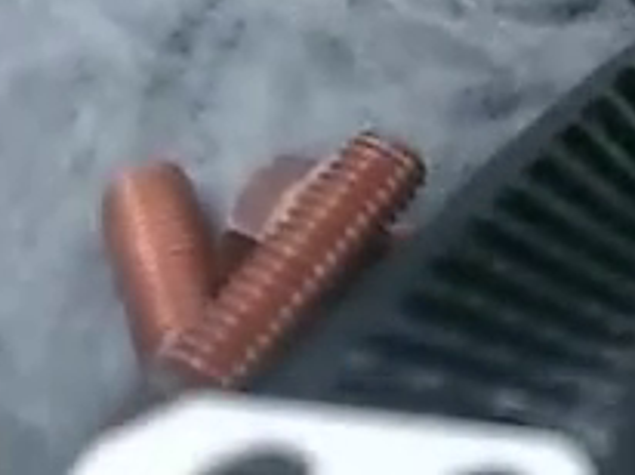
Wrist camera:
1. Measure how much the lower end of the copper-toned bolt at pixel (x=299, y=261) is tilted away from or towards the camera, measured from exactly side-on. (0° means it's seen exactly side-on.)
17° towards
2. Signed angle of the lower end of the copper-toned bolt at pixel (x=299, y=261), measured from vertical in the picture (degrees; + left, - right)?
40
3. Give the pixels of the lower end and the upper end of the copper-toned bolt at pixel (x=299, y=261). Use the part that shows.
(x=192, y=391) and (x=399, y=141)
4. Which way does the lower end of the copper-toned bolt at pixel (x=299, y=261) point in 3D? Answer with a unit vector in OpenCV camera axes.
(-0.58, 0.75, -0.30)
